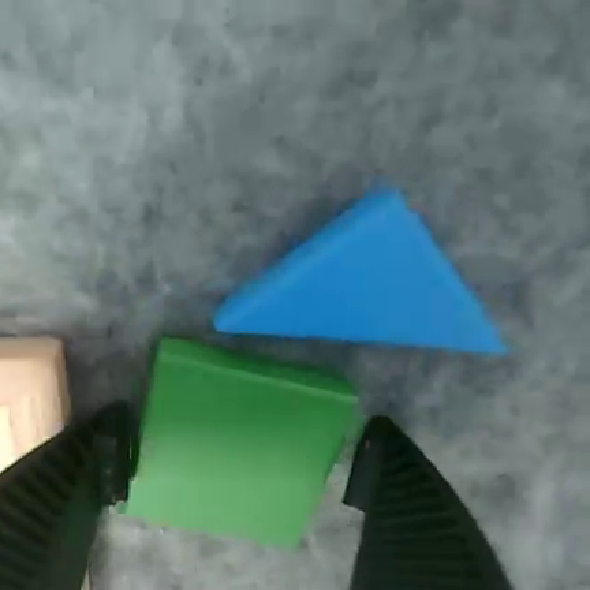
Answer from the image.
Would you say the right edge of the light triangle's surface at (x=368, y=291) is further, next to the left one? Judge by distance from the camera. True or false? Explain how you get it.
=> Normal (right, down, forward): x=0.18, y=0.34, z=-0.92
Result: True.
